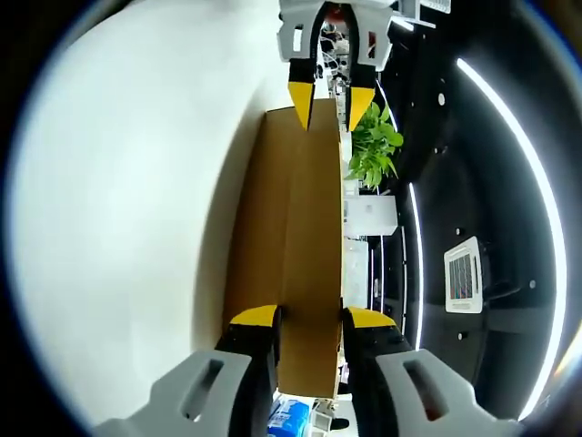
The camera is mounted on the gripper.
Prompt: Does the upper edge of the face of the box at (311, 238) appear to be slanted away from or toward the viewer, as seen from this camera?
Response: away

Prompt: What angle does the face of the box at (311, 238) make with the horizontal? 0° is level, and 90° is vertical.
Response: 85°

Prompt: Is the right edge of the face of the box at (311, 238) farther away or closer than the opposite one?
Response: closer

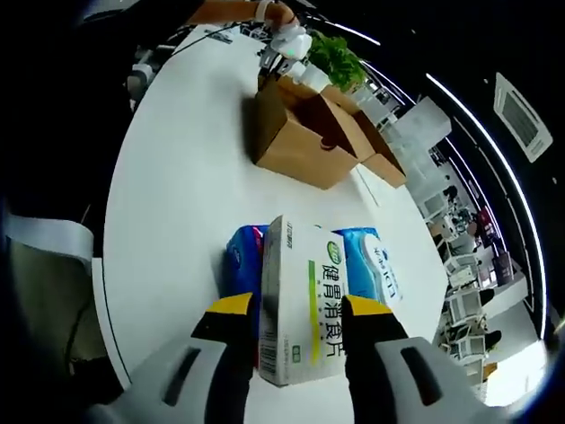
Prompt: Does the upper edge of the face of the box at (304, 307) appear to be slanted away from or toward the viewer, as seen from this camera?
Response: away

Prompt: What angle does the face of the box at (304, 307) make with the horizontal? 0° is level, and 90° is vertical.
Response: 2°

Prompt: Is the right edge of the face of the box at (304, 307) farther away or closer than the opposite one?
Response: farther away

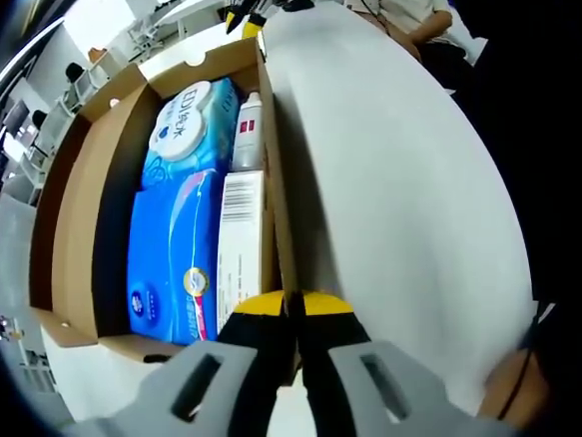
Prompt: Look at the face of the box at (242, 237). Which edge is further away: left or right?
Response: the left edge

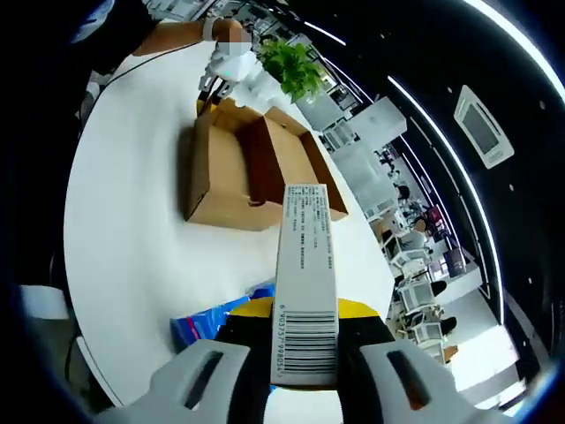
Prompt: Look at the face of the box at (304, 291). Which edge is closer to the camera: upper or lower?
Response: the lower edge

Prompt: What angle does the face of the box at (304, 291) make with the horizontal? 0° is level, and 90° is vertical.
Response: 46°

